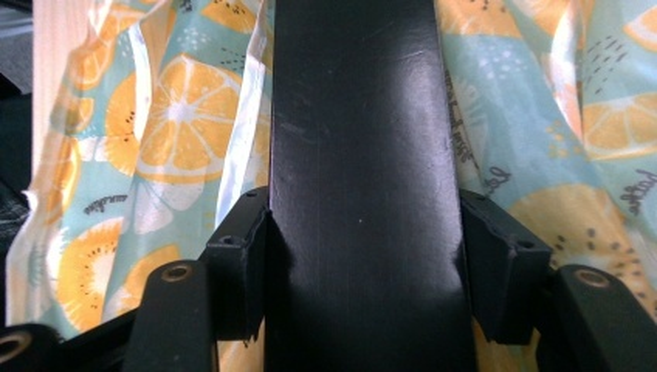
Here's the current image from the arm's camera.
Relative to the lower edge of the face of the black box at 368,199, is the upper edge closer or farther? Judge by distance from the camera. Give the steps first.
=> Normal (right, down, forward): x=-0.05, y=-0.27, z=-0.96
Result: Farther
